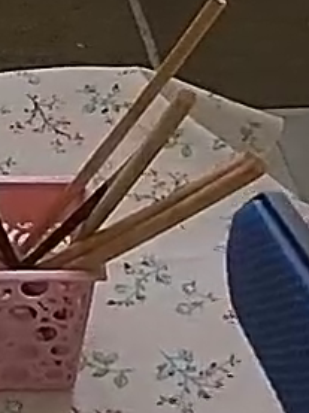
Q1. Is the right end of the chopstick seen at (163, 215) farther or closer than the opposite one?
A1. Closer.

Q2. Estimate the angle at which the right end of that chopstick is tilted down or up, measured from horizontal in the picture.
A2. Up by 28 deg.

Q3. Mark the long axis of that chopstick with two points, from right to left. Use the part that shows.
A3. (263, 160) and (62, 266)

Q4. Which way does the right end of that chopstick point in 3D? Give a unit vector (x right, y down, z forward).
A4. x=0.64, y=-0.34, z=-0.69

